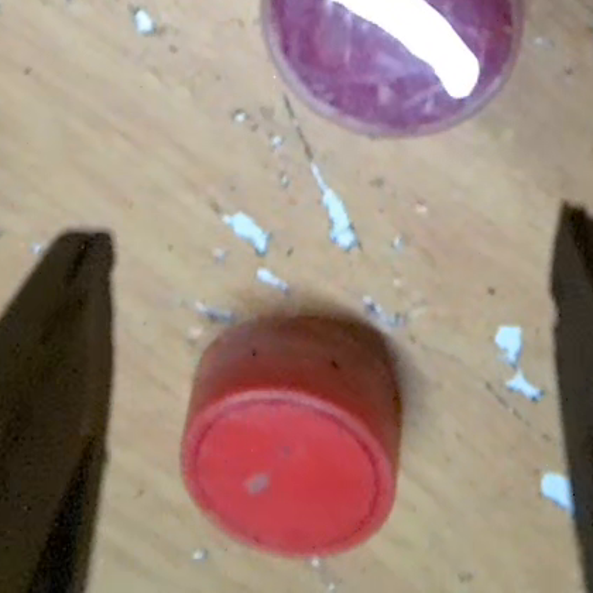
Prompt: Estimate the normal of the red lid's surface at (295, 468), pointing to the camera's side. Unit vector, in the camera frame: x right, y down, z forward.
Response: x=-0.12, y=0.70, z=-0.70

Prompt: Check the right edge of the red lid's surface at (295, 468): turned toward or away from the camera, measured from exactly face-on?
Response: Toward

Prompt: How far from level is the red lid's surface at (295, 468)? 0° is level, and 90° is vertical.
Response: 2 deg

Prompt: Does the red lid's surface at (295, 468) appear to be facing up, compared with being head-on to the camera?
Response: No

